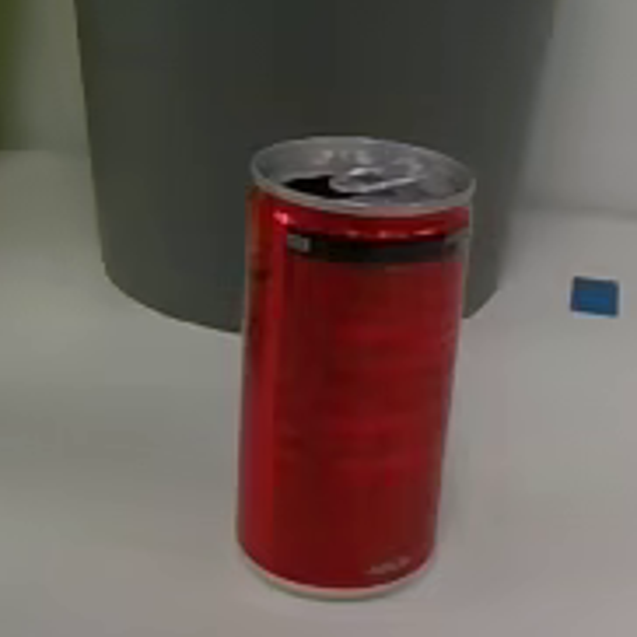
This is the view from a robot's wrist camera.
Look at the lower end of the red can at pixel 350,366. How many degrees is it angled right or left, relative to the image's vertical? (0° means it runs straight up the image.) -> 5° left
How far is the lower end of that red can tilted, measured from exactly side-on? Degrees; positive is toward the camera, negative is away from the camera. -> -24
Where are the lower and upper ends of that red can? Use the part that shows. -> 329,594 and 371,141
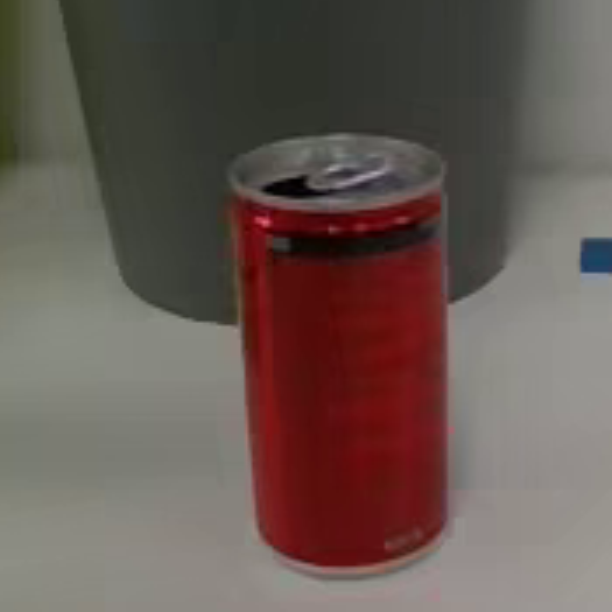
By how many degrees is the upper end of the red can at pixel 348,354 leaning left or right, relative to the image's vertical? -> 4° left
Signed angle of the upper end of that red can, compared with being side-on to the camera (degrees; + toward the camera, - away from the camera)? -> 25
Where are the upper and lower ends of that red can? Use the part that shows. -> 333,139 and 363,573
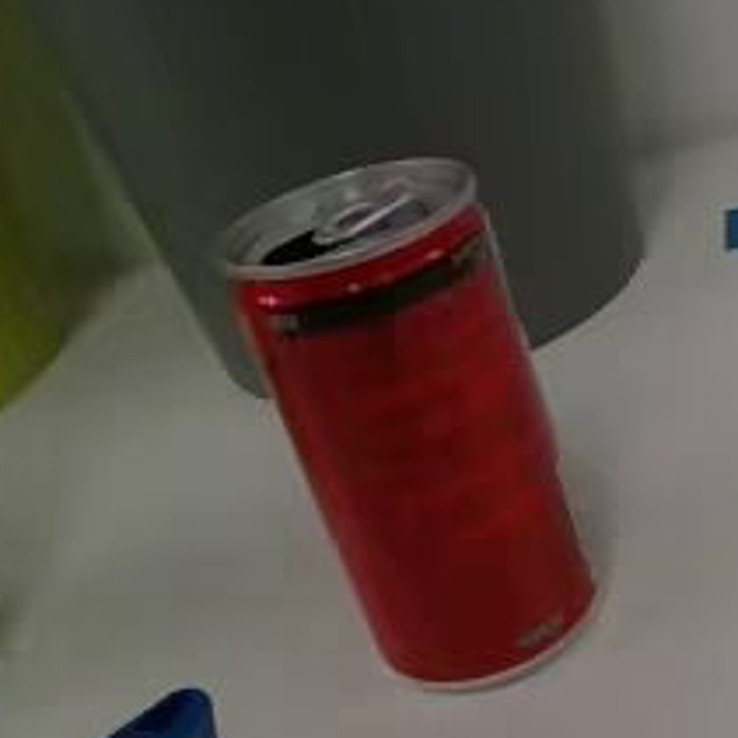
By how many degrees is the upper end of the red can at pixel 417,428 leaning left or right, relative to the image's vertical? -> 20° left
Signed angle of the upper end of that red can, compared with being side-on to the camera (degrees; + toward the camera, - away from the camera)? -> 25
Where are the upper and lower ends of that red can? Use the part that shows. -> 328,178 and 506,678
